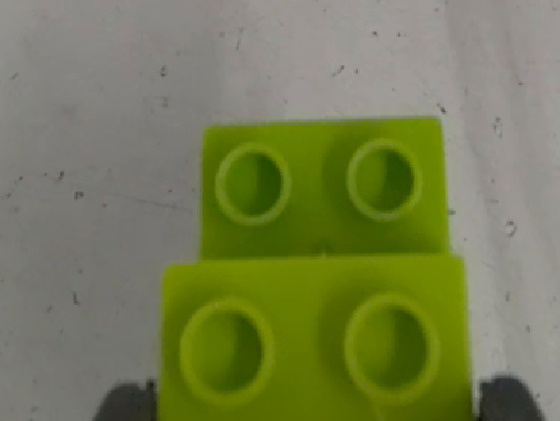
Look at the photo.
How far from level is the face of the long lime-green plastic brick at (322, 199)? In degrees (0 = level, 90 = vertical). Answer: 5 degrees
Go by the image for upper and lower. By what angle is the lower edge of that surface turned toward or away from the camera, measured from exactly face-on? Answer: away by 1 degree
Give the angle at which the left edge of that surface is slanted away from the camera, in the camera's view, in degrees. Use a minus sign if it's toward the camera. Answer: 1
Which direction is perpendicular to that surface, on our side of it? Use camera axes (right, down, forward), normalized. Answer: (-0.06, 0.02, -1.00)
